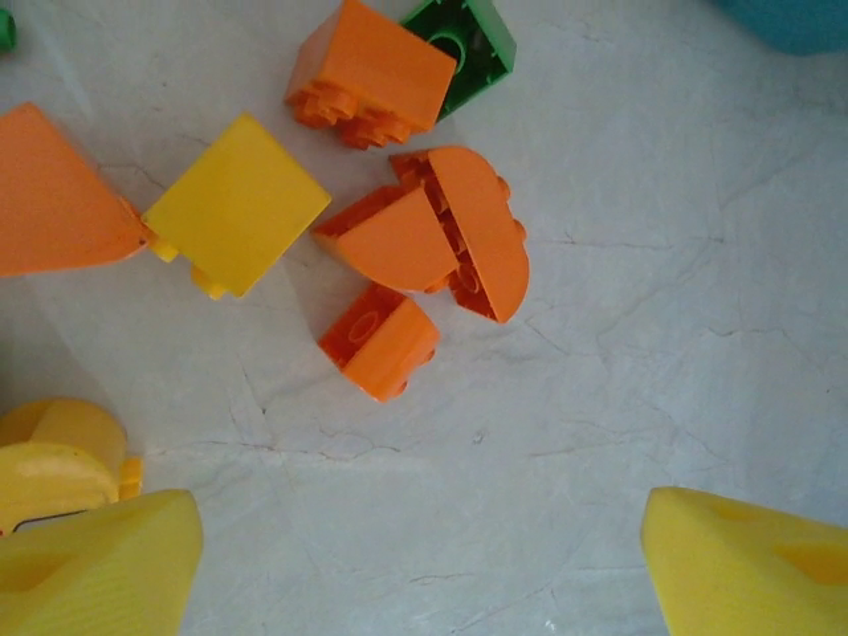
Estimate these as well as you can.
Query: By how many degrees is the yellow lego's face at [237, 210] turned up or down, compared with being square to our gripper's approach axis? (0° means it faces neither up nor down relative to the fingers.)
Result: 11 degrees up
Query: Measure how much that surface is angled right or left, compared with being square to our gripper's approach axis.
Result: 24 degrees right
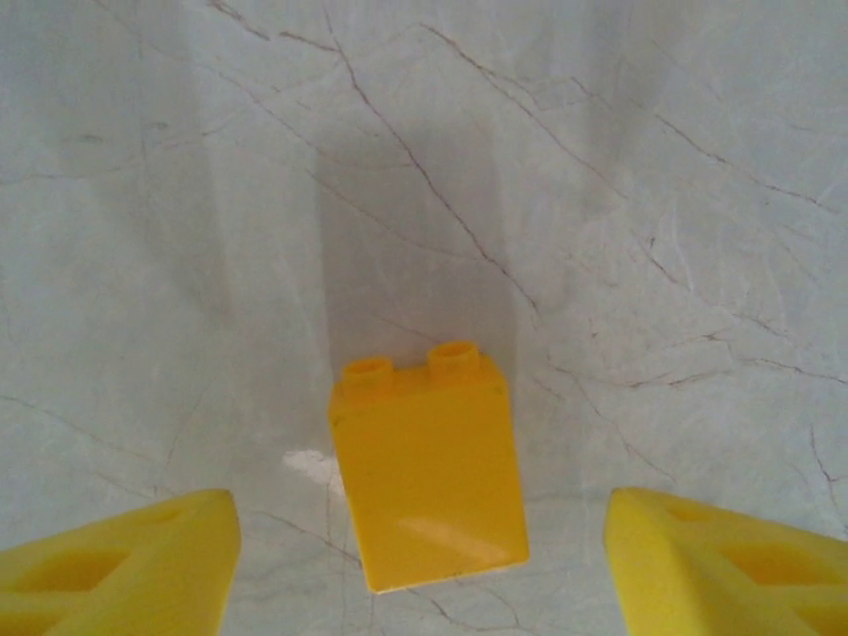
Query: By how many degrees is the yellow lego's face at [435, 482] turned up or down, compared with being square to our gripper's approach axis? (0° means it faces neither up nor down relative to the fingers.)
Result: 13 degrees up
